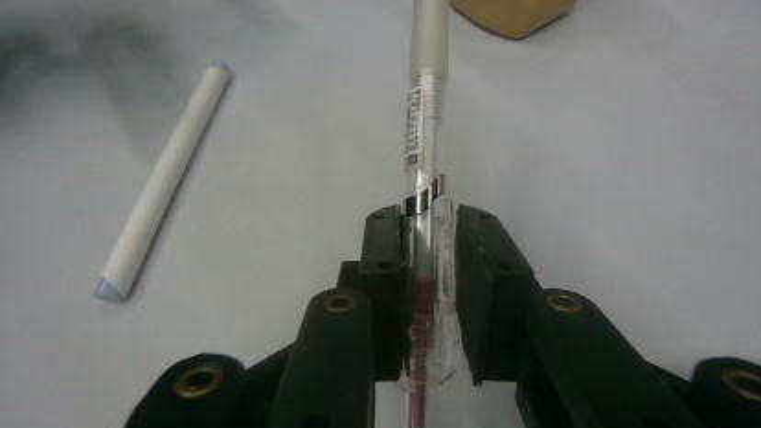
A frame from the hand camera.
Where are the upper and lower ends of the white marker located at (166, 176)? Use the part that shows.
(222, 62) and (106, 298)
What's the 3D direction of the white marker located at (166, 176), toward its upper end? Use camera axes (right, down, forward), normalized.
x=0.12, y=-0.85, z=0.52
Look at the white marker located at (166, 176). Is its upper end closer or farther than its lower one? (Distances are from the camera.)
farther
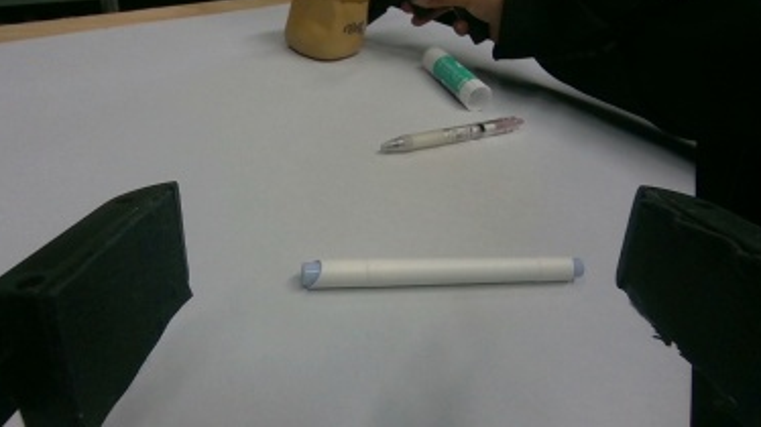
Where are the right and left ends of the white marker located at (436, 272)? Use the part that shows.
(583, 269) and (302, 274)
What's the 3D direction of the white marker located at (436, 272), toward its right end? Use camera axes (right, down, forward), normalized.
x=0.95, y=0.02, z=0.30
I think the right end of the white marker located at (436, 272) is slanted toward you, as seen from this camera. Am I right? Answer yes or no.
no
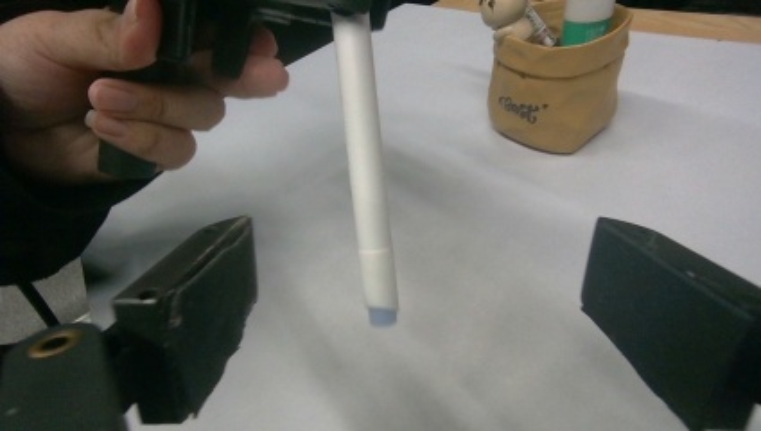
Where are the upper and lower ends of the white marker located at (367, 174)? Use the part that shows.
(351, 11) and (382, 325)
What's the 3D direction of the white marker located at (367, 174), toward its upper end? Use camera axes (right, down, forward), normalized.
x=-0.10, y=-1.00, z=0.00
